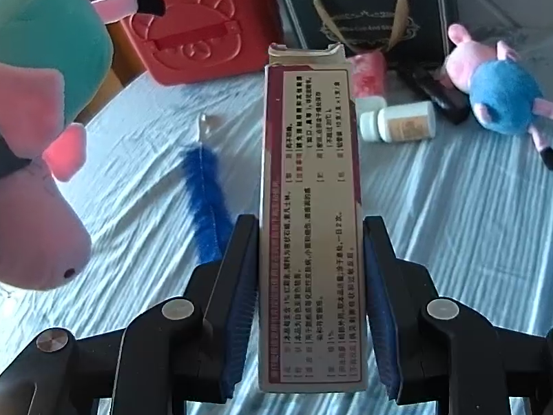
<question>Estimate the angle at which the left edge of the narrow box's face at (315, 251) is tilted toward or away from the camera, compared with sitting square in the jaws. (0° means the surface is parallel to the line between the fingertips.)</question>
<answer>toward the camera by 1°</answer>
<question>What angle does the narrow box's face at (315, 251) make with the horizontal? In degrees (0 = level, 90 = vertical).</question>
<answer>23°</answer>
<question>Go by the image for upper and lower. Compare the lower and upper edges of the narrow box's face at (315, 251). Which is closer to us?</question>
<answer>the lower edge</answer>
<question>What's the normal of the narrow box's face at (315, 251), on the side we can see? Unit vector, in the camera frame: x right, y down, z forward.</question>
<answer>(-0.05, -0.33, -0.94)</answer>
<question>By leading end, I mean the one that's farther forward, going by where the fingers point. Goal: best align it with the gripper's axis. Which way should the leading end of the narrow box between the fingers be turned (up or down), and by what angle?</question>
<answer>turn it down by 44°</answer>
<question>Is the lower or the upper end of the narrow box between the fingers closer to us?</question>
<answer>the lower end</answer>
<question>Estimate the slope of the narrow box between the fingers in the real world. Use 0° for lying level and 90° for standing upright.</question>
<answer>15°</answer>
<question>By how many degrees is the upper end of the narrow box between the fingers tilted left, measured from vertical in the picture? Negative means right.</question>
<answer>1</answer>
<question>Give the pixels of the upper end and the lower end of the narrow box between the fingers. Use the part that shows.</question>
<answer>(307, 46) and (314, 393)</answer>
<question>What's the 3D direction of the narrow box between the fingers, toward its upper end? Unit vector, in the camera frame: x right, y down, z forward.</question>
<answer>(0.02, -0.95, 0.33)</answer>
